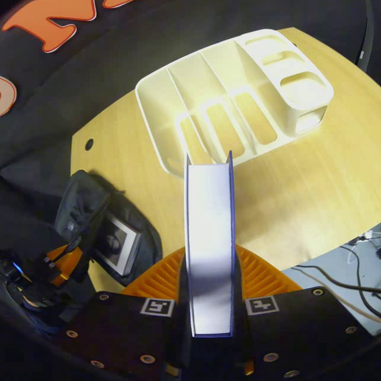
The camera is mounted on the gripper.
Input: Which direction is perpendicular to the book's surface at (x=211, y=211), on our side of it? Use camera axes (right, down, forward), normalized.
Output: [-0.11, -0.07, -0.99]
